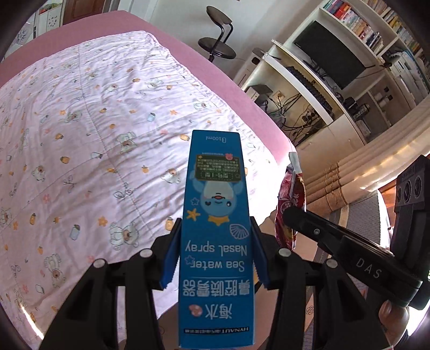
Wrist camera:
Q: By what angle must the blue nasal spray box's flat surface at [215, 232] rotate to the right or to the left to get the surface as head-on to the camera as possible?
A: Turn it to the left by 5 degrees
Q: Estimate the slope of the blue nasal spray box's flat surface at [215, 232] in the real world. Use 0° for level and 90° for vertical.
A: 19 degrees
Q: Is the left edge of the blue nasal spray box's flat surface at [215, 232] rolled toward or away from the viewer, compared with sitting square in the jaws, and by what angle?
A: Toward the viewer by 4 degrees
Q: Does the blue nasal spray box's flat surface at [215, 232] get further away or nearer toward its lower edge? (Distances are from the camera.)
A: Nearer
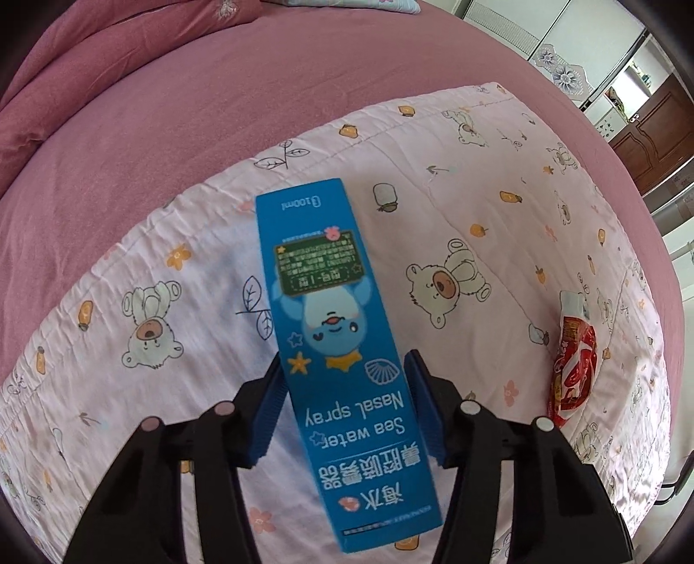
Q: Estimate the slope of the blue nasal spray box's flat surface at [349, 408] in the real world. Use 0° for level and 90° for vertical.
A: 7 degrees
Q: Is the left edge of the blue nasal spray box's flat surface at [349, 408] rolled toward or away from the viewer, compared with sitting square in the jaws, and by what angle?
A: Toward the viewer by 3 degrees
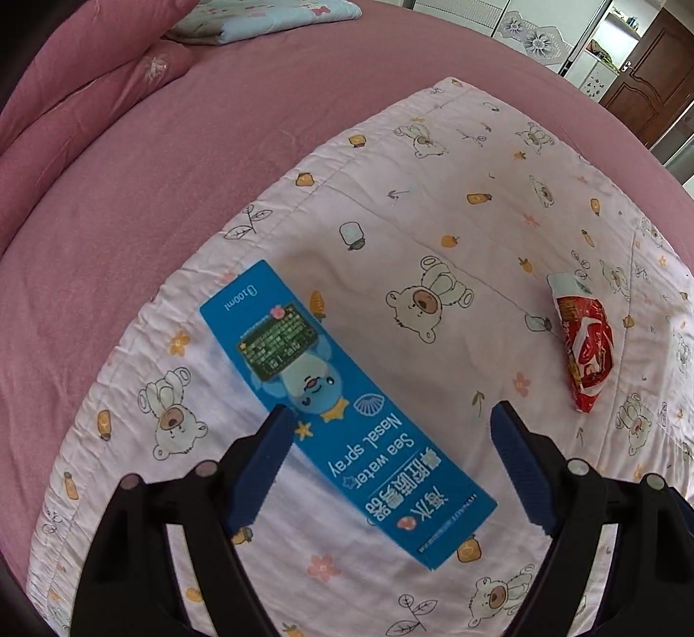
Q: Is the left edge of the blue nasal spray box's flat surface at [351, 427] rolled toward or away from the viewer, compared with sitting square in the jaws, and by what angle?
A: Toward the viewer by 7 degrees
